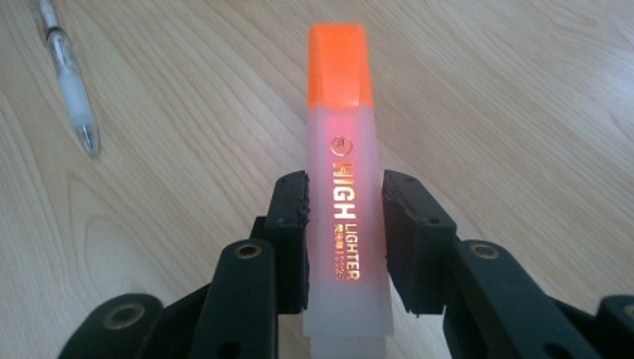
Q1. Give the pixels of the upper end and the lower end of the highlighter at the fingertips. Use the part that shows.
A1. column 342, row 23 and column 348, row 358

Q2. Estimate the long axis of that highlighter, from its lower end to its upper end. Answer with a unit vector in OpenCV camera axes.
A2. (0.01, -0.95, 0.31)

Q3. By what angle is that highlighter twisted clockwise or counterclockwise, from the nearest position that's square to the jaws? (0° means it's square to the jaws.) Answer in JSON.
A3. {"direction": "none", "degrees": 0}

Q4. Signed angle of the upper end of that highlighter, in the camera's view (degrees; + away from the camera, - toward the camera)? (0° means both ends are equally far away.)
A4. 21

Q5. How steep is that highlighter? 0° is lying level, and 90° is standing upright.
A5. 6 degrees.

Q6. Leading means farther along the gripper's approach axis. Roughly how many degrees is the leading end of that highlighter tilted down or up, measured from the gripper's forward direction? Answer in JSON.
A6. {"direction": "up", "degrees": 54}

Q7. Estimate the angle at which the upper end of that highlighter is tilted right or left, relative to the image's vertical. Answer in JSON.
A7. {"direction": "left", "degrees": 1}

